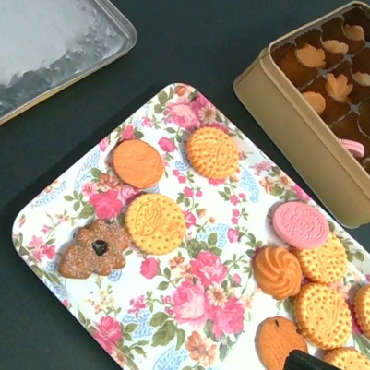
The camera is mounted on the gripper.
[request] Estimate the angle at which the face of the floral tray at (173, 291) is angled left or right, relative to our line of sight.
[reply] Right by 23°
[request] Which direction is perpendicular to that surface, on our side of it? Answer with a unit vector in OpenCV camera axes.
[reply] (0.42, -0.34, -0.84)
